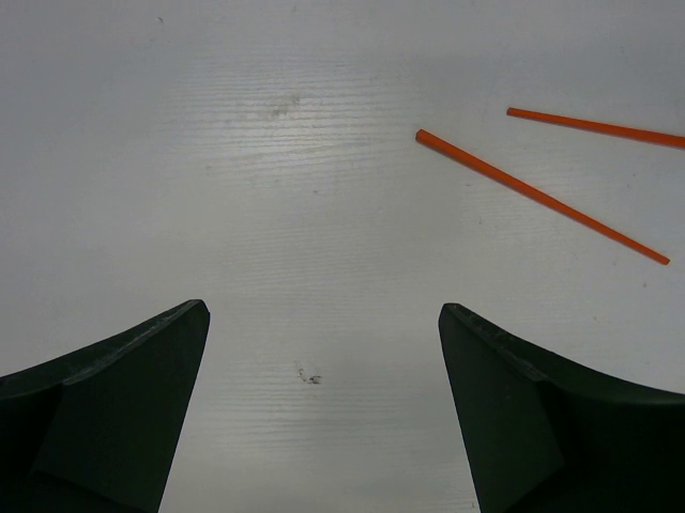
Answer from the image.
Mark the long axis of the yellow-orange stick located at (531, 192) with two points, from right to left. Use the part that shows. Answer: (668, 263) and (416, 133)
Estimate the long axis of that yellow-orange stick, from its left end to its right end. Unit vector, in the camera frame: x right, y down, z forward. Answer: (0.89, 0.46, -0.01)
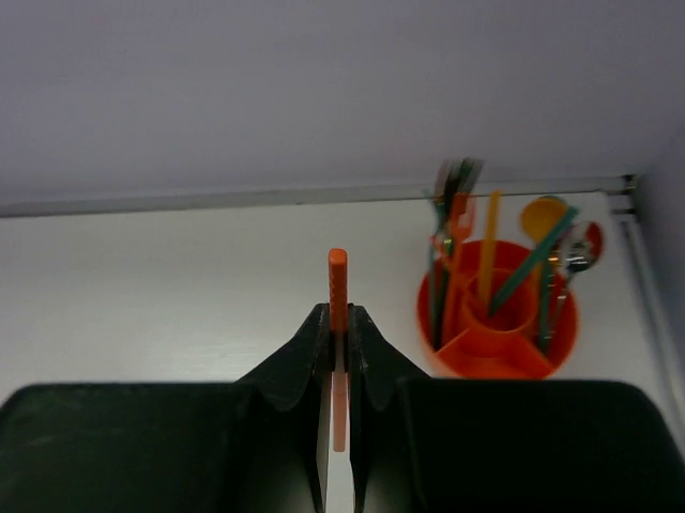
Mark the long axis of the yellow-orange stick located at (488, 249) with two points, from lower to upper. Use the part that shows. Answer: (481, 308) and (496, 189)
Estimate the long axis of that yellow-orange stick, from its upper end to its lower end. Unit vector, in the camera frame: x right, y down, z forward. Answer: (-0.07, 0.98, 0.17)
